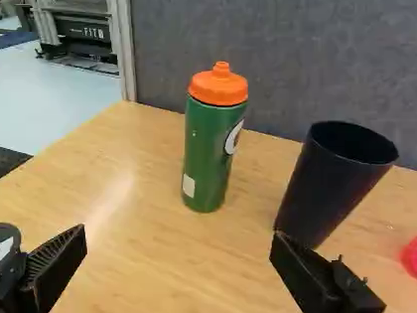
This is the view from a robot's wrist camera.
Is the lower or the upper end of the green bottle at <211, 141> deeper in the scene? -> lower
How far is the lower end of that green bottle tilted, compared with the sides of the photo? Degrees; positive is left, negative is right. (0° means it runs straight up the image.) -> 9
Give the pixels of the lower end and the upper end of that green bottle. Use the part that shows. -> <199, 211> and <223, 61>
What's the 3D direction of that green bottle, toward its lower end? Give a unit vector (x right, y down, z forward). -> (-0.13, 0.83, 0.55)
